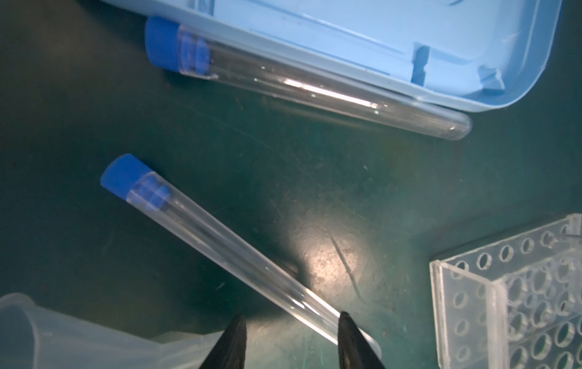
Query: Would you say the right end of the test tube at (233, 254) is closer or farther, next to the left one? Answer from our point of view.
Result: Farther.
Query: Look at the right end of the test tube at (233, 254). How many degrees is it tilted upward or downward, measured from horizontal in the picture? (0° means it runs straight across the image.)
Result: 36 degrees down.
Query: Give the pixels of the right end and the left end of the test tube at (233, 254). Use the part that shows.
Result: (342, 333) and (109, 165)
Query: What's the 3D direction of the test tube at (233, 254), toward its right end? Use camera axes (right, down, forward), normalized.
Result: (0.75, 0.63, 0.21)
